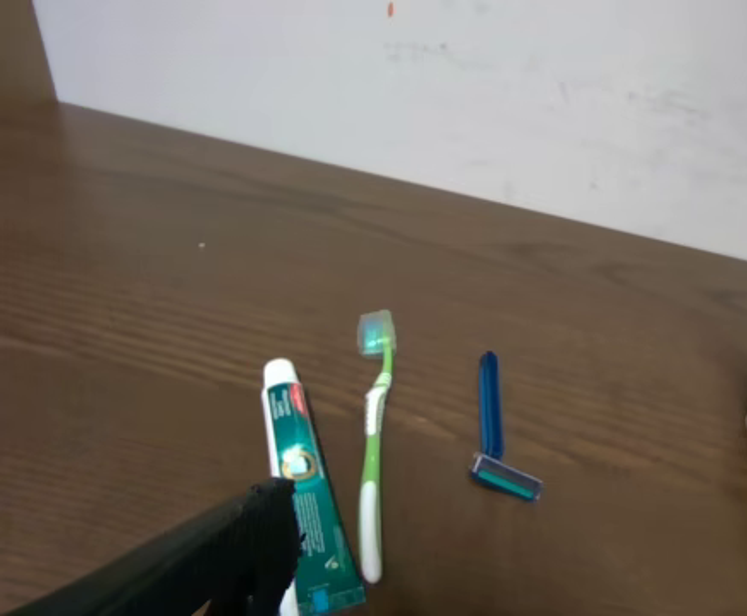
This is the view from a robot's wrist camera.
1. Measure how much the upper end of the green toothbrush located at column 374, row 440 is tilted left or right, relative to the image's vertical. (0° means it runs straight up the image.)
4 deg right
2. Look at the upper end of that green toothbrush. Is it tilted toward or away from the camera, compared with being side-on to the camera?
away
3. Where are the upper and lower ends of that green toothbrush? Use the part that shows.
column 384, row 310 and column 365, row 583
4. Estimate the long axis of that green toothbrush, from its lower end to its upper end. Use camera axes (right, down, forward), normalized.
(0.05, -0.57, 0.82)
